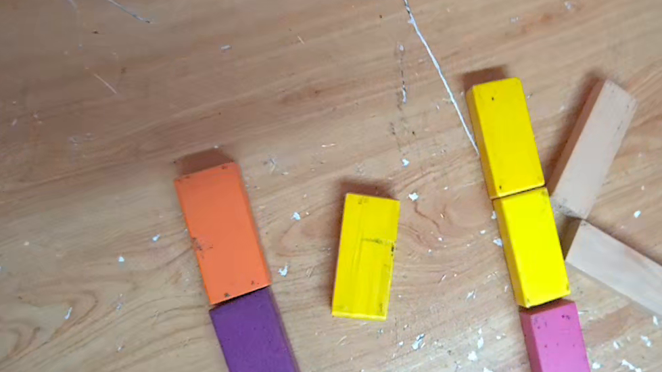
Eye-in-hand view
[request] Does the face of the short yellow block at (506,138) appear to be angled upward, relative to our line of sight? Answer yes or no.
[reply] Yes
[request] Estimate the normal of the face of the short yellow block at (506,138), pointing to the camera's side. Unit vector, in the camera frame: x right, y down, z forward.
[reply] x=-0.03, y=-0.10, z=-0.99
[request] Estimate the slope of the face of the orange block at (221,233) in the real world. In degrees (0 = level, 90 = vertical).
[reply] 1°
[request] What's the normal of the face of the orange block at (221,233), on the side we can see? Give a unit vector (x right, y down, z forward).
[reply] x=0.02, y=-0.11, z=-0.99
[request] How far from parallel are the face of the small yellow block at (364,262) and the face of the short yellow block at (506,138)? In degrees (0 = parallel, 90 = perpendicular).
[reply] 2°
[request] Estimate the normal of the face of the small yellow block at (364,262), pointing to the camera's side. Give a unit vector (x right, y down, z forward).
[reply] x=0.00, y=-0.10, z=-1.00
